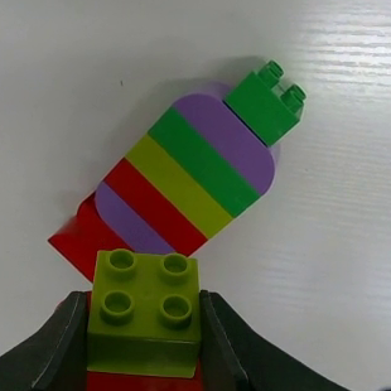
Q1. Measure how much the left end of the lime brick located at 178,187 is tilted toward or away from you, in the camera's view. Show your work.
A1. Ends: left 134,145; right 222,229
Axis, right to left (right, down, forward): x=-0.72, y=-0.69, z=-0.10
Result: 4° toward

